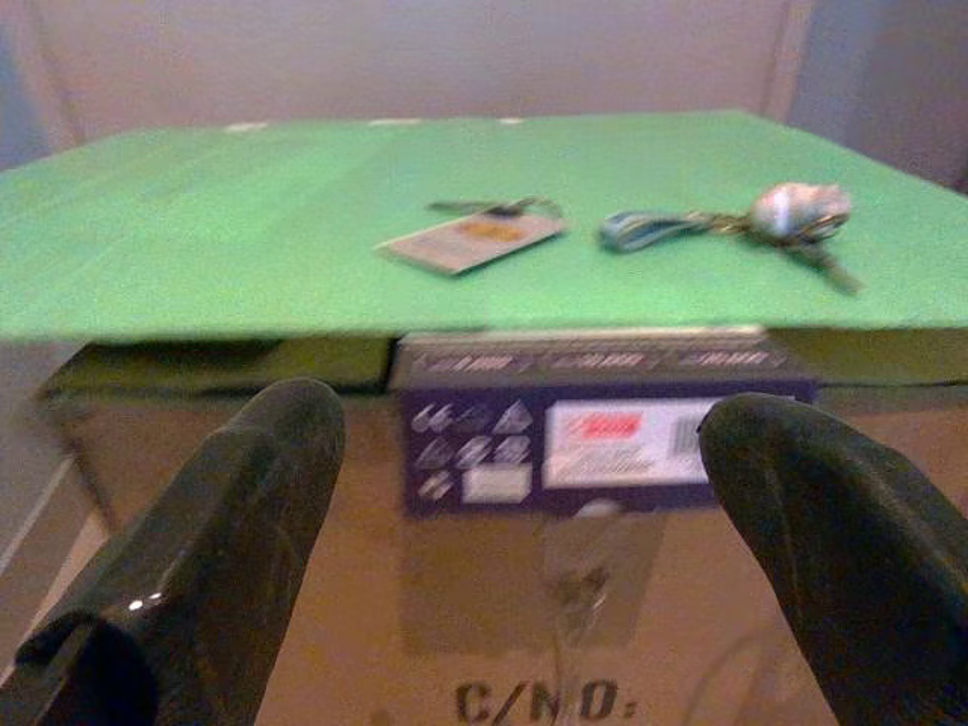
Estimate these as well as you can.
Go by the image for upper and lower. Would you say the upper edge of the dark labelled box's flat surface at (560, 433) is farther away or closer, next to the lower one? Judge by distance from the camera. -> closer
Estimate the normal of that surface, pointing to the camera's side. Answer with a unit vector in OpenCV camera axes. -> [0.03, 0.31, -0.95]
